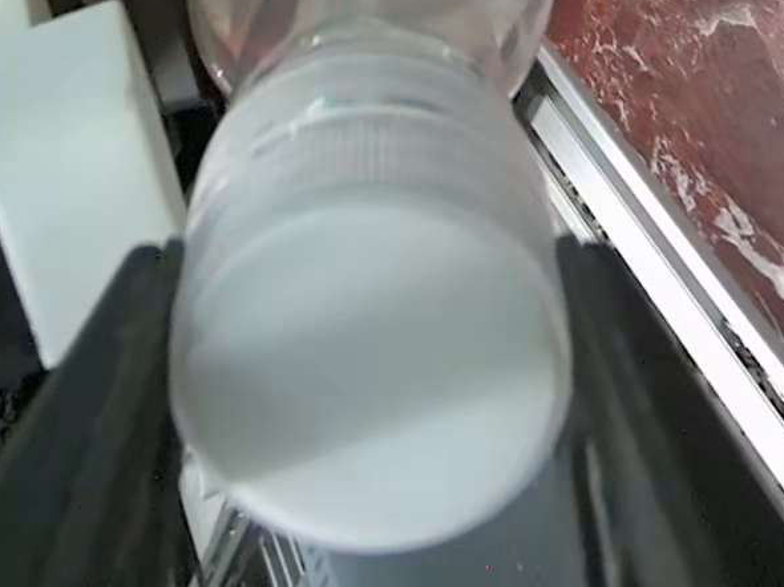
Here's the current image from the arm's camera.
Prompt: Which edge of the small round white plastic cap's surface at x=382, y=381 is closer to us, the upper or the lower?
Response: upper

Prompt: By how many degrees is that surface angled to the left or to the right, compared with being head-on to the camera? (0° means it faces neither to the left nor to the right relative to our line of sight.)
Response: 1° right

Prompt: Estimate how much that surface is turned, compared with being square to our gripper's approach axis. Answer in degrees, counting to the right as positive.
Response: 1

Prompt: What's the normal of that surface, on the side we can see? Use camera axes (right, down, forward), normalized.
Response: [0.02, 0.54, -0.84]

